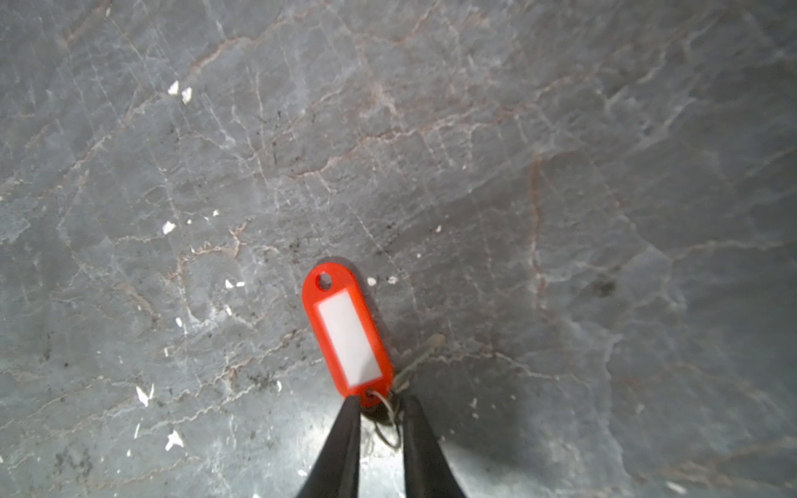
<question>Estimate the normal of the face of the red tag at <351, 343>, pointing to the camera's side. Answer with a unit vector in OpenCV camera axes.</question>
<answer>x=-0.15, y=0.06, z=-0.99</answer>
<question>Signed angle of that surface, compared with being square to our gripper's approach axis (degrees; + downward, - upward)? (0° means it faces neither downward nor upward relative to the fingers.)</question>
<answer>-23</answer>
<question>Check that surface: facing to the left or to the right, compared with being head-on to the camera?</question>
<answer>To the left.</answer>
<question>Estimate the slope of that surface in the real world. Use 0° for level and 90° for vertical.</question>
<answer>3 degrees.</answer>
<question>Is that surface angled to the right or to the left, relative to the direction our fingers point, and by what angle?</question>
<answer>13 degrees to the left.</answer>
